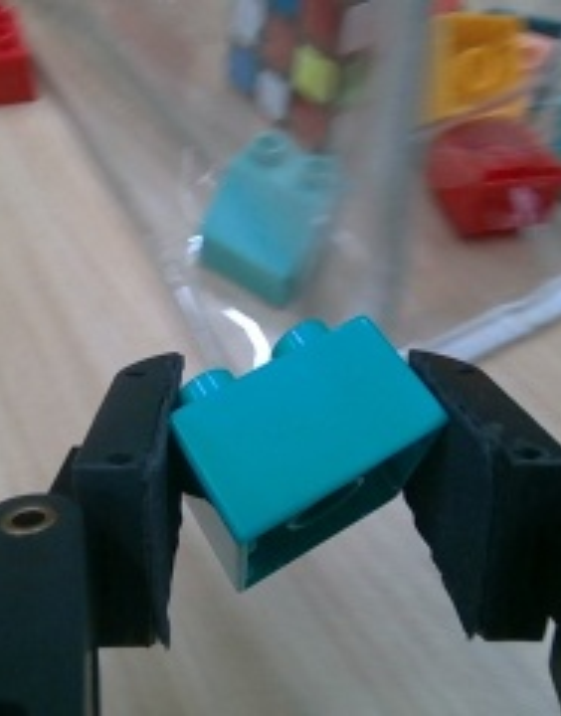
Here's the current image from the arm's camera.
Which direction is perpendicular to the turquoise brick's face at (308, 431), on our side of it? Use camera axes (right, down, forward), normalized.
x=0.06, y=-0.47, z=-0.88
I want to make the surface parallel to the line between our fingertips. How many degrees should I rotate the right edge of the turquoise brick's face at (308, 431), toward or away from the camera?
0°.
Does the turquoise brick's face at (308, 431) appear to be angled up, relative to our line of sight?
Yes.
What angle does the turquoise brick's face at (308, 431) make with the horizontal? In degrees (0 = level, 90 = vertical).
8°.
